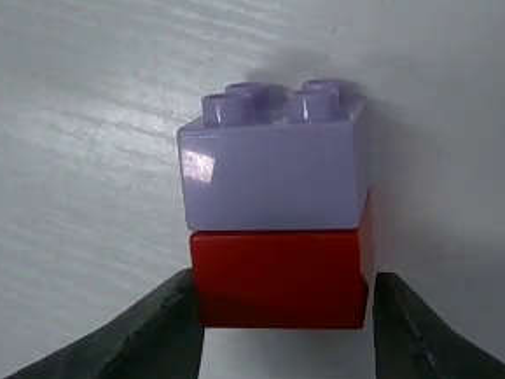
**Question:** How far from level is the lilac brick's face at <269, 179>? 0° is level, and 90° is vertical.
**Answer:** 2°

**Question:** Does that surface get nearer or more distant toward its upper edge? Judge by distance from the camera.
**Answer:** Nearer

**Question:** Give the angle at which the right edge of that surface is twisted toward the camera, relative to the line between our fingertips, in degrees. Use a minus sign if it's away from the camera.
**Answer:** 8

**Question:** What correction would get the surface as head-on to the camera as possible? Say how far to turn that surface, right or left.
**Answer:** Turn it right by 13°

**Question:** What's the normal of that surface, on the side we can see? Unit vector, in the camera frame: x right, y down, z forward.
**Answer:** [-0.24, 0.25, -0.94]

